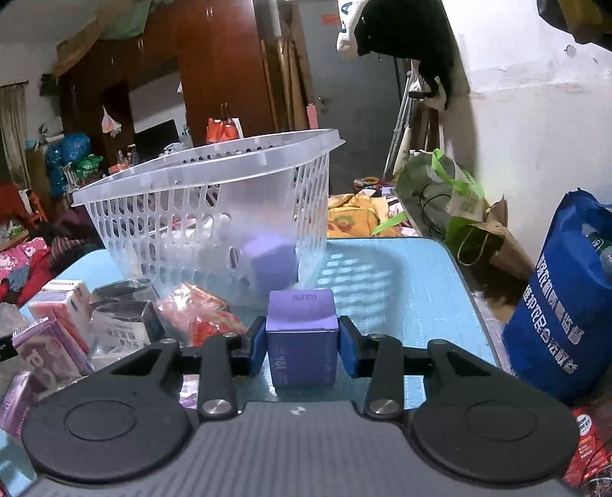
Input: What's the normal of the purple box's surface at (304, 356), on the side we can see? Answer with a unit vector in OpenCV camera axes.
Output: (0.00, 0.39, -0.92)
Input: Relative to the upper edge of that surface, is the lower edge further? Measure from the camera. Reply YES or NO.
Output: YES
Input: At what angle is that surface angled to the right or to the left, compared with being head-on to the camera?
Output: 0 deg
